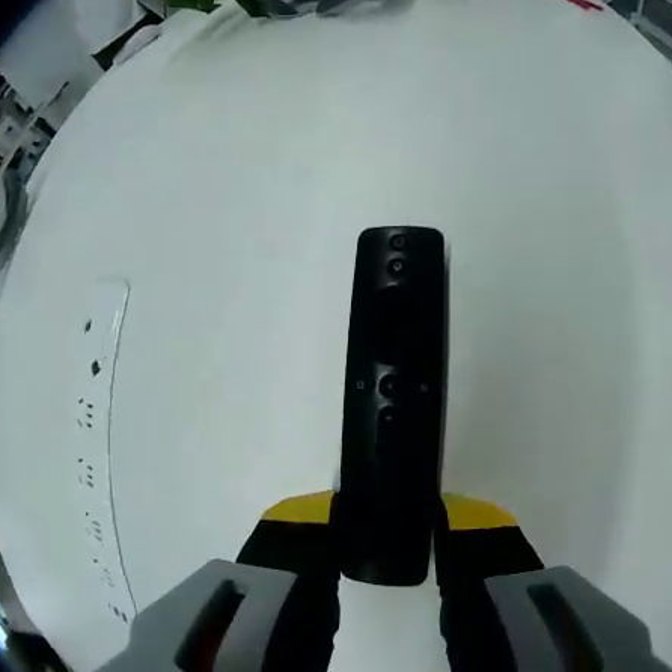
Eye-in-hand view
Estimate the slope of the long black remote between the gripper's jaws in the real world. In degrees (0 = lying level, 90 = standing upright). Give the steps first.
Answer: Ends: upper (400,226); lower (383,584)
Axis, lower to upper (right, down, forward): x=0.08, y=-0.97, z=0.21
Up: x=-0.21, y=-0.19, z=-0.96
Result: 2°
